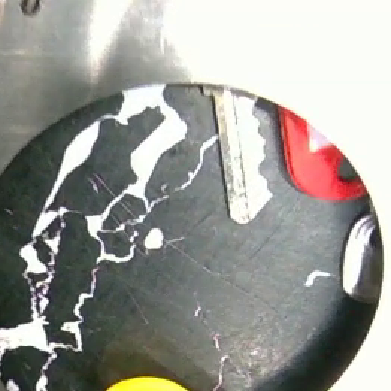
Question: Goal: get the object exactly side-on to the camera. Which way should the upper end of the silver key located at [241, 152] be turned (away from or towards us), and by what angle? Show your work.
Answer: Ends: upper [231, 79]; lower [251, 222]
Axis, lower to upper (right, down, forward): [-0.20, -0.96, -0.18]
Result: Turn it 8° away from us

